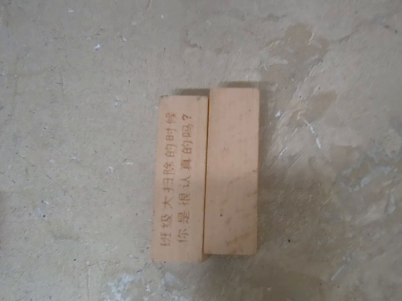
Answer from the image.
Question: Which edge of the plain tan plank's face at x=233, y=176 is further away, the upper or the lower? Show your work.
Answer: Normal (right, down, forward): [-0.20, -0.28, -0.94]
Result: Upper

